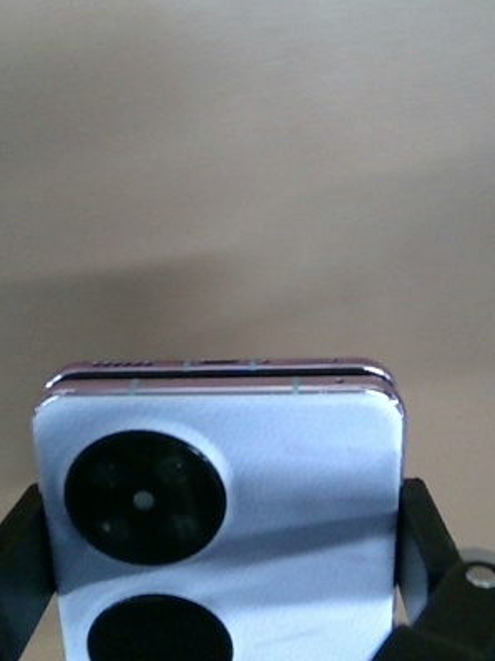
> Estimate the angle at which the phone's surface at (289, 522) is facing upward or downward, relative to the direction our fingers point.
Down by 9 deg
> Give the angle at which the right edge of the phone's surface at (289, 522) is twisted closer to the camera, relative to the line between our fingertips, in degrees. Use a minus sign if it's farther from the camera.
-2
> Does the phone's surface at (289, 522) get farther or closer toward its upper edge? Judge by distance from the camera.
Closer
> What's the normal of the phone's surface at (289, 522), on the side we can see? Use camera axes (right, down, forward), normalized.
x=0.01, y=0.36, z=-0.93
